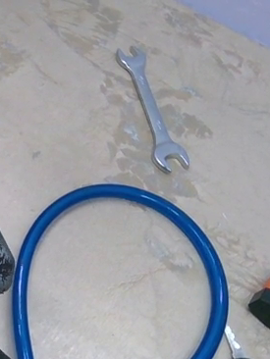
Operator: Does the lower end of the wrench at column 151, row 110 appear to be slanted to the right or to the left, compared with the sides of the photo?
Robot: right
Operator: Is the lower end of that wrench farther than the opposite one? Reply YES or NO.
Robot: NO
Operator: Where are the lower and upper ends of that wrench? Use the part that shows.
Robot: column 174, row 173 and column 127, row 44
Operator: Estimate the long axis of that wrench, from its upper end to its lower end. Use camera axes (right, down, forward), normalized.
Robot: x=0.26, y=0.83, z=-0.50
